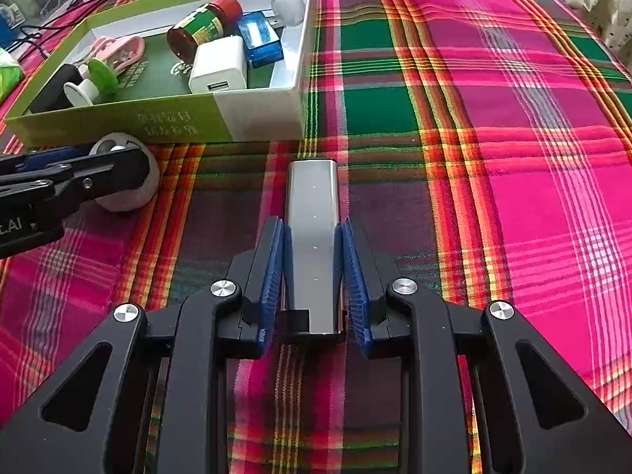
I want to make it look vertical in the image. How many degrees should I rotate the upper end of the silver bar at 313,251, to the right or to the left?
0 deg.
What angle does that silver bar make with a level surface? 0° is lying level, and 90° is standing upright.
5 deg.
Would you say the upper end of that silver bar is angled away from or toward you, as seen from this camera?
Away.
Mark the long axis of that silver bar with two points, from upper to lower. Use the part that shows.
313,160 and 312,341
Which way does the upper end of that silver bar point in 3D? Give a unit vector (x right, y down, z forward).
x=0.00, y=-0.89, z=0.46
